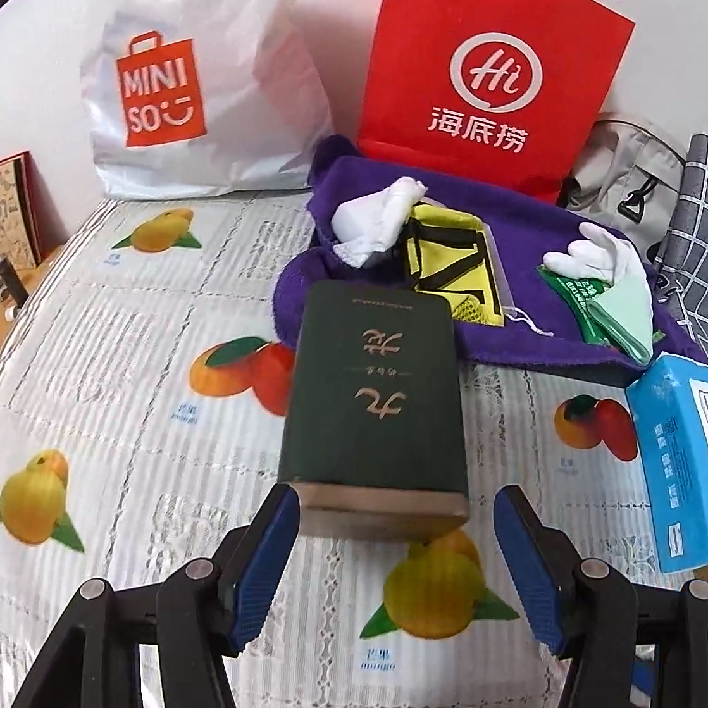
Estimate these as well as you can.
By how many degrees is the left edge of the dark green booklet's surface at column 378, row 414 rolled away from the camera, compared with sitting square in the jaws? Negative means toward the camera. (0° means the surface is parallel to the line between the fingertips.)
-10
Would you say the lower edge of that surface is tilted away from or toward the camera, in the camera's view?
Toward the camera.
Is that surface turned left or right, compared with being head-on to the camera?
Right.
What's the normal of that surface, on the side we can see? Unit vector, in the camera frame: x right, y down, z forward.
(0.10, -0.58, -0.81)
